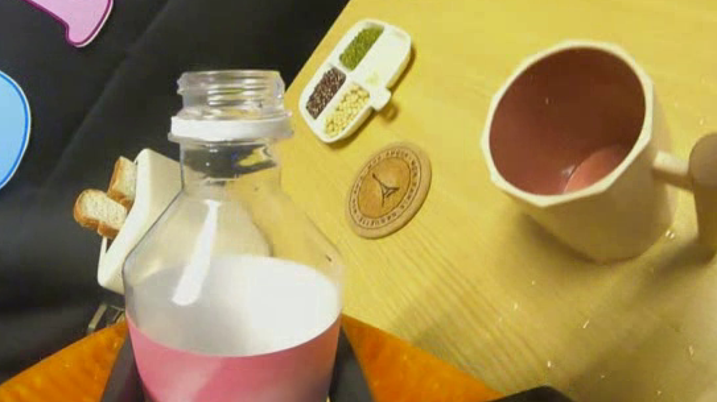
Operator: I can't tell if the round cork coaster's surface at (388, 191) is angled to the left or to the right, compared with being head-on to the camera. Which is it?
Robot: Left
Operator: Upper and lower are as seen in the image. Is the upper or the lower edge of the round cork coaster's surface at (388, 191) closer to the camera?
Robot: Lower
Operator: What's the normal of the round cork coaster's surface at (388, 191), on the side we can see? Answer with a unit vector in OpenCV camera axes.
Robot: x=-0.66, y=-0.40, z=-0.64
